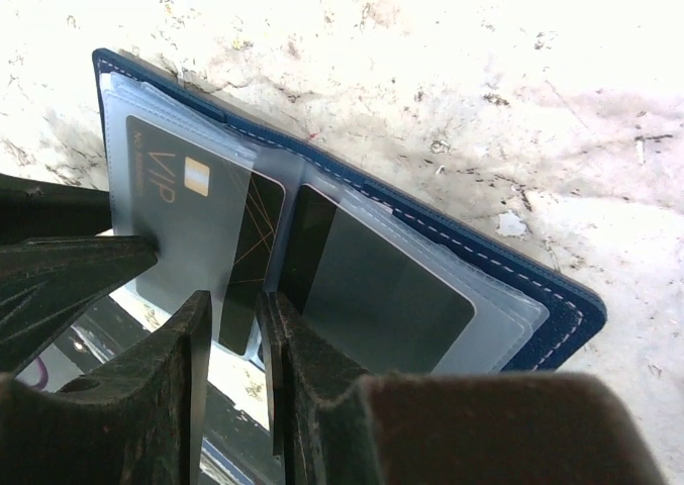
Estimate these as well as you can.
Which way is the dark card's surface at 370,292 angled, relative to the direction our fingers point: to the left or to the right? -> left
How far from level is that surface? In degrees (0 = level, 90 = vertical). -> 2 deg
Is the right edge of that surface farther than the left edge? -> no
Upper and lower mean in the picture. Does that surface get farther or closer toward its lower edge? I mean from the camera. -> farther
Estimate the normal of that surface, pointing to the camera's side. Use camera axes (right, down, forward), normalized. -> x=-0.46, y=0.44, z=-0.77
